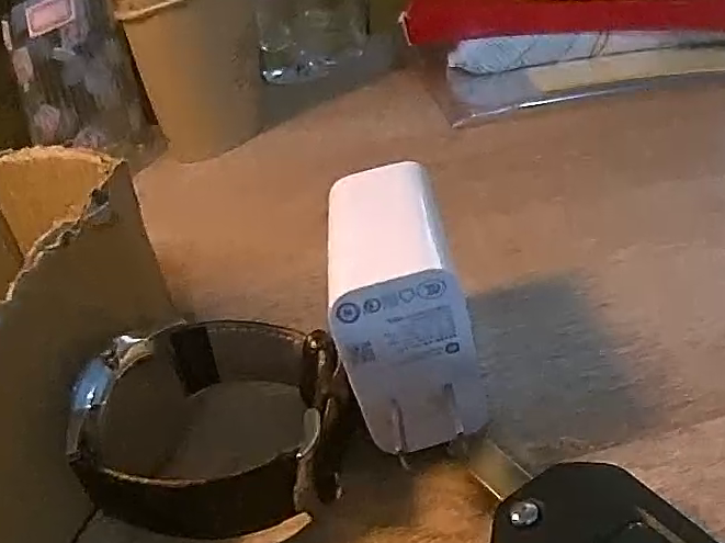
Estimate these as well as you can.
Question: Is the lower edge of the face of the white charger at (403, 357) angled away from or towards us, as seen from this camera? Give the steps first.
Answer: Normal (right, down, forward): (0.03, 0.49, -0.87)
Result: Away from us.

